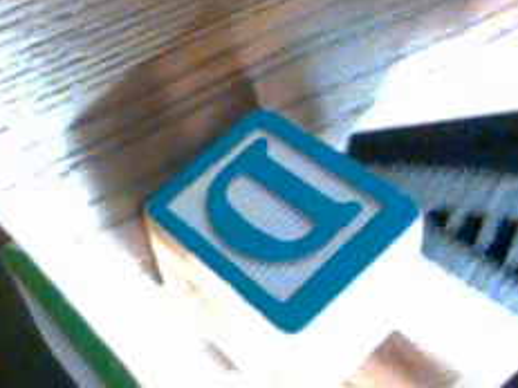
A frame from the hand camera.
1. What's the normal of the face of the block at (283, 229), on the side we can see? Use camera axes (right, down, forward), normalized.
x=-0.01, y=-0.51, z=-0.86
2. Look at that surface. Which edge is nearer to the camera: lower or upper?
The lower edge.
